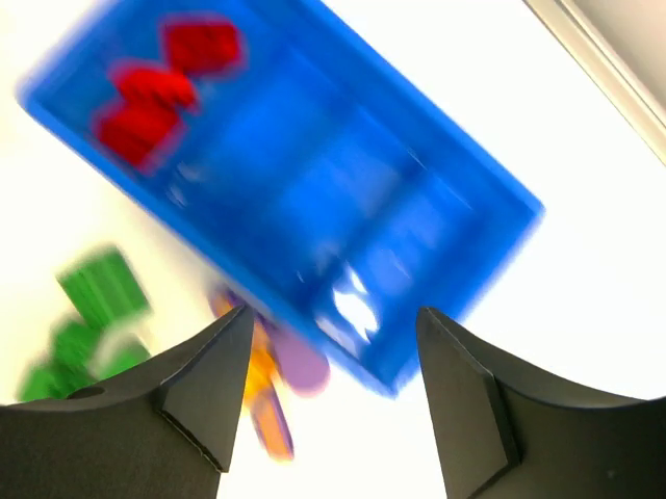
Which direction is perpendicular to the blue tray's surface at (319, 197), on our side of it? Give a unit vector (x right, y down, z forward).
x=0.09, y=-0.02, z=-1.00
